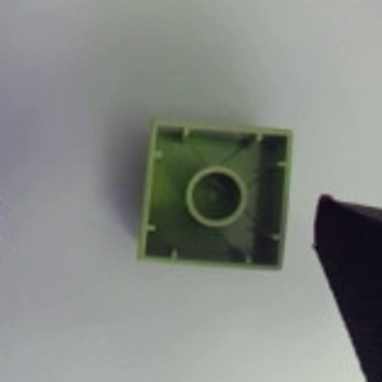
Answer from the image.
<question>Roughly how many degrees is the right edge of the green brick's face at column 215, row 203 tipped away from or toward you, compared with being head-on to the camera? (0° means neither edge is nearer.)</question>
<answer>4° away from me</answer>
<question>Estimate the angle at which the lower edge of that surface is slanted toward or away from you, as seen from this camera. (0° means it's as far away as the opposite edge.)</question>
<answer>0°</answer>
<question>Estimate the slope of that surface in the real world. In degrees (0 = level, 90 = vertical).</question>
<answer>1°</answer>
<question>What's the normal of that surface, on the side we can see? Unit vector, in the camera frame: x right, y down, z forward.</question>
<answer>x=0.03, y=-0.03, z=-1.00</answer>
